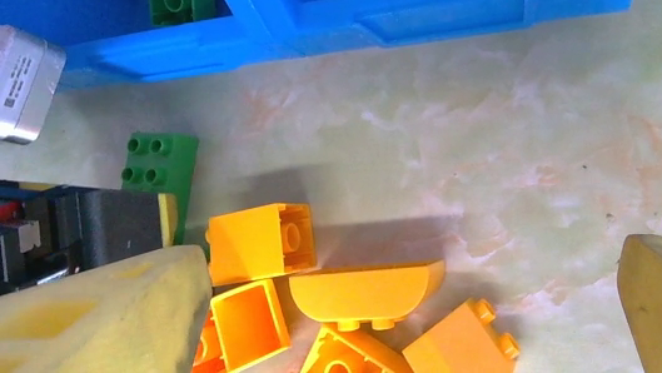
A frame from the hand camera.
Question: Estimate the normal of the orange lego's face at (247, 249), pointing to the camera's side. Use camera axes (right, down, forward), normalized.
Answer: (-0.43, -0.04, -0.90)

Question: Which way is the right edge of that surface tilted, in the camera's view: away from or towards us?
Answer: towards us

